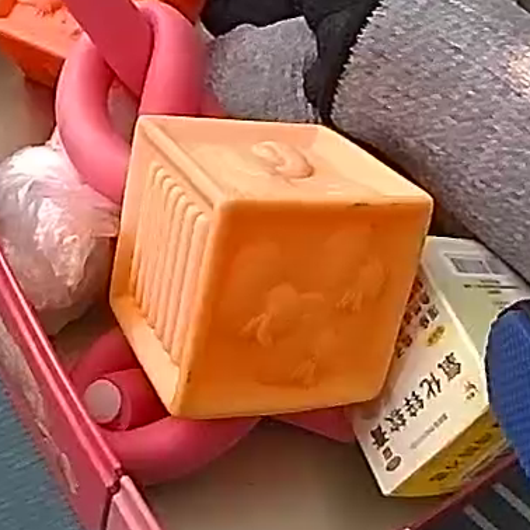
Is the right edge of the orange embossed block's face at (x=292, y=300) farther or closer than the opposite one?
Farther.

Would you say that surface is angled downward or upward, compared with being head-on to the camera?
Downward.

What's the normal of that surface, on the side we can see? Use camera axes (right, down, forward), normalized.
[0.41, 0.42, -0.81]

